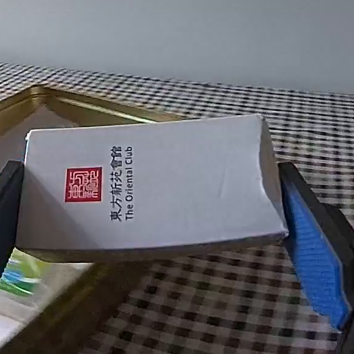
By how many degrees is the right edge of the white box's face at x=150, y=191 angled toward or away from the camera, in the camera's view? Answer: 5° toward the camera
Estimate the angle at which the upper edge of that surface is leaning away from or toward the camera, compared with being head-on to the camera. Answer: 19° away from the camera
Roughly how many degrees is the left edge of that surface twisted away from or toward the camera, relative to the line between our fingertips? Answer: 5° away from the camera
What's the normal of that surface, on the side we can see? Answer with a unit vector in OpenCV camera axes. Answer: x=-0.02, y=-0.37, z=-0.93
